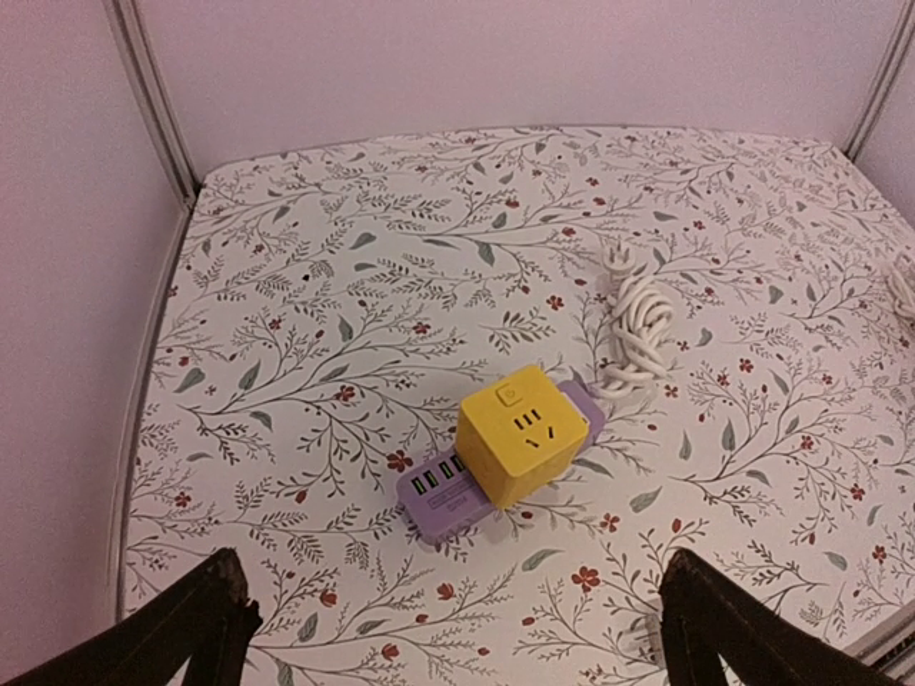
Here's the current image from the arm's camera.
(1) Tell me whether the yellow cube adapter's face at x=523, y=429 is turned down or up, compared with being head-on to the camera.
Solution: up
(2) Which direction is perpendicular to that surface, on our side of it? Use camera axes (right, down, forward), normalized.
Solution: (0.05, -0.60, -0.80)
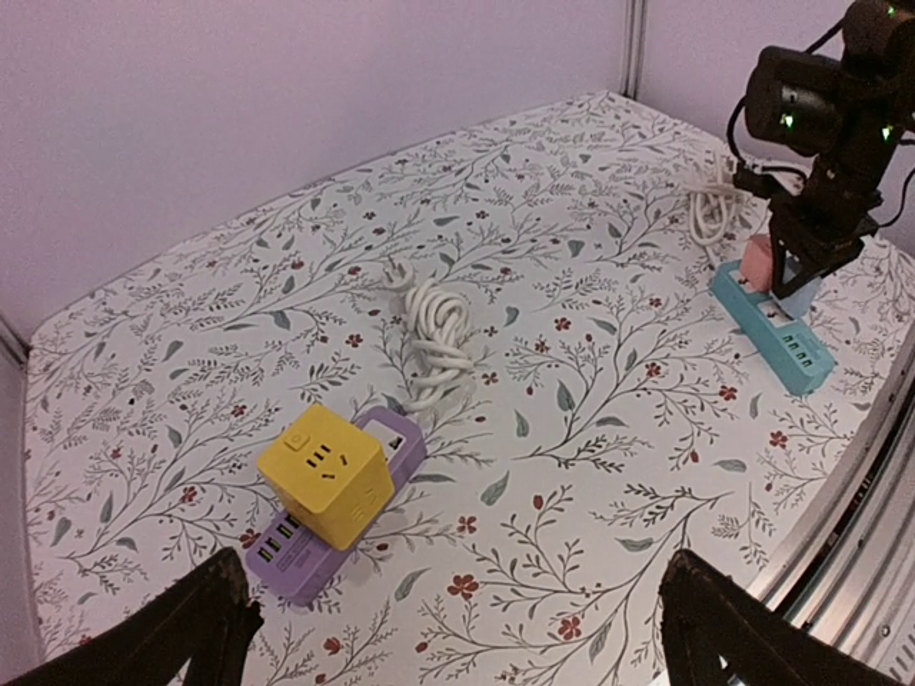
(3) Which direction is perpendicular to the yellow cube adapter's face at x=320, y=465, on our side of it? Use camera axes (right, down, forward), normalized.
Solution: (-0.03, -0.70, -0.71)
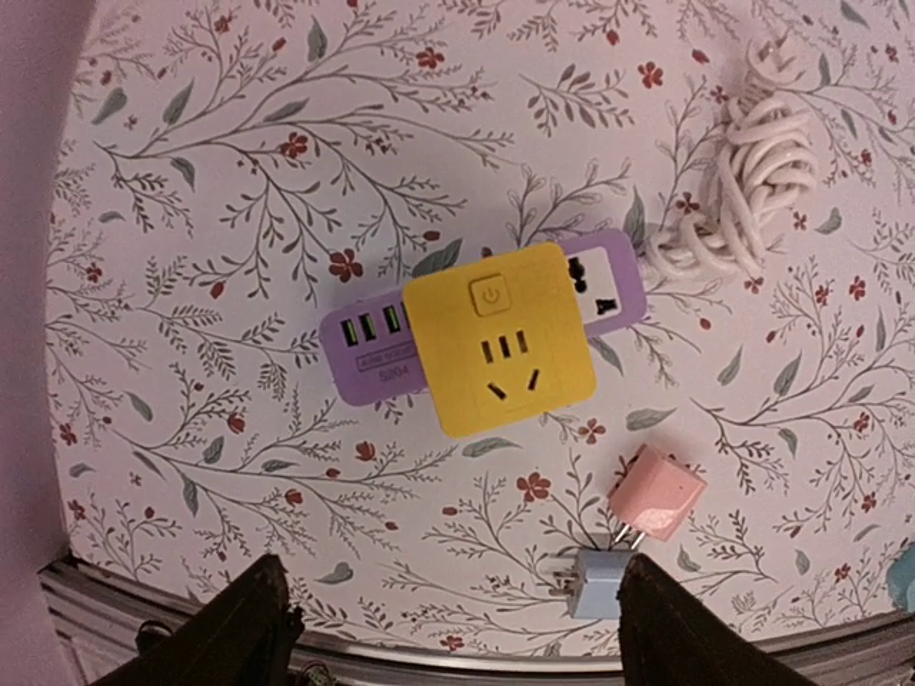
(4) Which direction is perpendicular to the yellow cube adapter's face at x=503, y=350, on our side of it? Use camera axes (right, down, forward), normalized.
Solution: (0.02, 0.11, -0.99)
